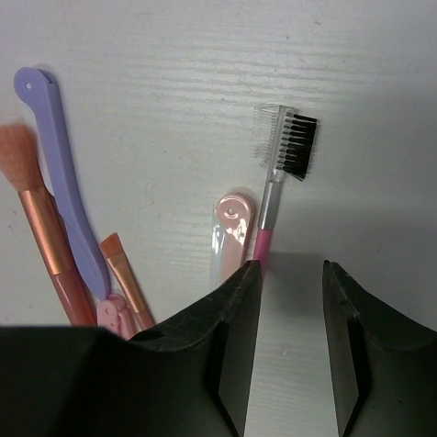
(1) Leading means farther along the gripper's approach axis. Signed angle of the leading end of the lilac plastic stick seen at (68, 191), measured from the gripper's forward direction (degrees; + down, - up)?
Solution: -55
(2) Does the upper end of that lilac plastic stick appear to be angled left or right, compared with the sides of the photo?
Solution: Left.
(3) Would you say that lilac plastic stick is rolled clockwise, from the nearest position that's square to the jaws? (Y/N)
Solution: N
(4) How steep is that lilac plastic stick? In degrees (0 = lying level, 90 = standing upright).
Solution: 1°.
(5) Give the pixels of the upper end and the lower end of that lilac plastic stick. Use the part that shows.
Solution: (32, 68) and (101, 300)
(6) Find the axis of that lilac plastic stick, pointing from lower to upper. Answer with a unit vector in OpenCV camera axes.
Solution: x=-0.19, y=-0.96, z=-0.21
